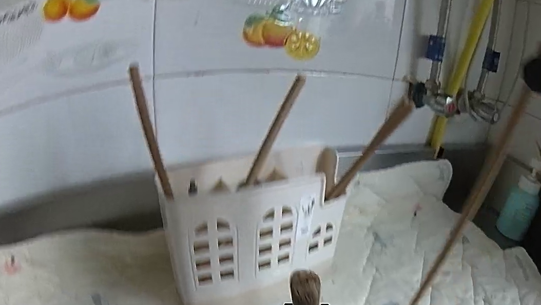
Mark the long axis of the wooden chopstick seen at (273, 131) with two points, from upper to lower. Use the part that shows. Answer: (302, 75) and (246, 187)
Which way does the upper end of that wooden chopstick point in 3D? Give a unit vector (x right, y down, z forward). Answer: (0.42, -0.87, -0.26)
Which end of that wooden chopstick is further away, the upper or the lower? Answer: Lower
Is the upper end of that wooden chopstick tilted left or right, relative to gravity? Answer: Right
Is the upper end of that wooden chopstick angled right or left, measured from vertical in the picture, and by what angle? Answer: 27 degrees right
